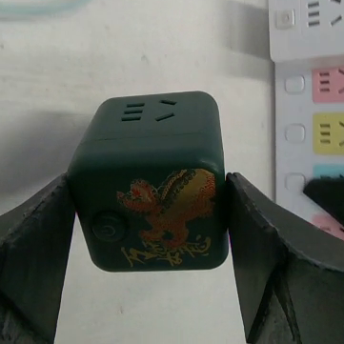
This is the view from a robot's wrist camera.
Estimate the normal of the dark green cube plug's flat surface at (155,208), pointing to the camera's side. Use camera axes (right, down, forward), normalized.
x=-0.07, y=0.56, z=-0.83
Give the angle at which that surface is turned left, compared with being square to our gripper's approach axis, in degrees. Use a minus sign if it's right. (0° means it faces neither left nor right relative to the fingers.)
5
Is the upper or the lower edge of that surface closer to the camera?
Upper.
